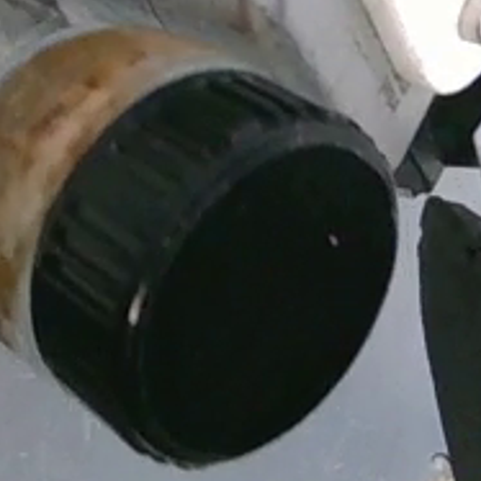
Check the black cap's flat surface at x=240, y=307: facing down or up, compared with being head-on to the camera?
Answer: Down
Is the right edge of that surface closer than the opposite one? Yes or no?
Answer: No
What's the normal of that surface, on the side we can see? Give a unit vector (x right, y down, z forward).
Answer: x=0.62, y=0.38, z=-0.69
